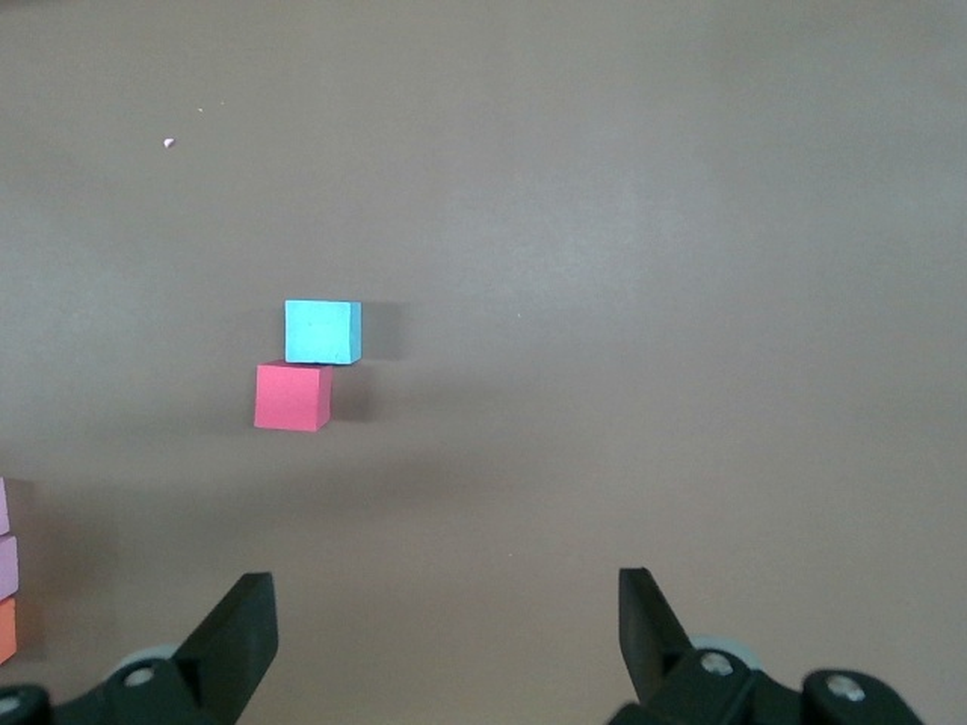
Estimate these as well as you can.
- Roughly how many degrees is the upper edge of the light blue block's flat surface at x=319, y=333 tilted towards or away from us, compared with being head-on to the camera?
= 3° towards
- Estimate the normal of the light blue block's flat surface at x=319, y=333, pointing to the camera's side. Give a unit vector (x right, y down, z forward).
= x=0.00, y=0.10, z=-1.00
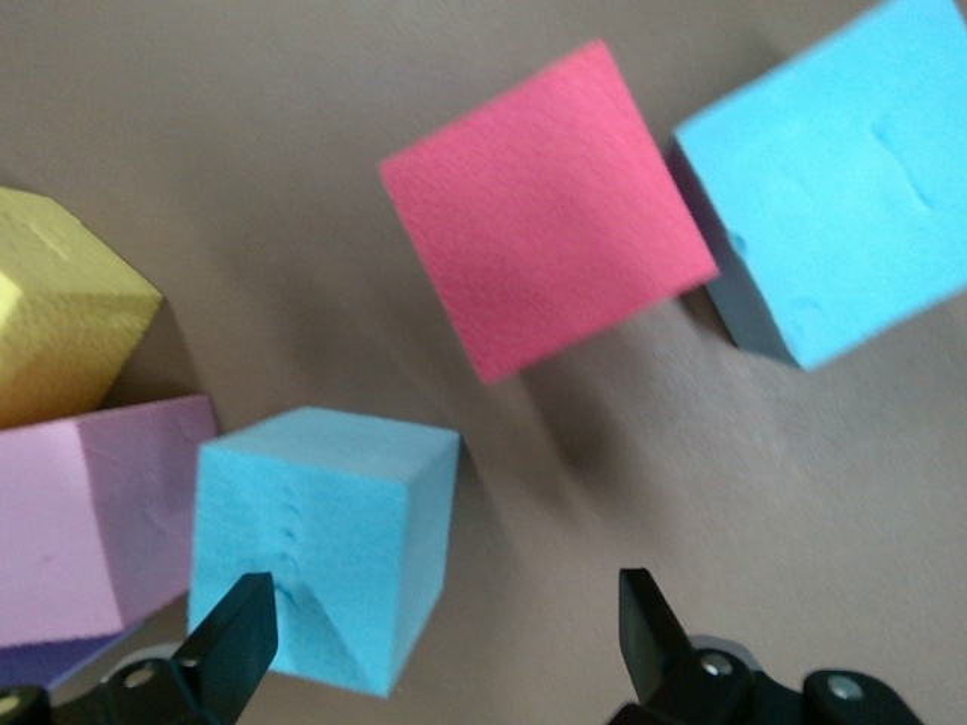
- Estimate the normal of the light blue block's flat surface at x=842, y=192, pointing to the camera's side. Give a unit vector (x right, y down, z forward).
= x=-0.19, y=0.08, z=-0.98
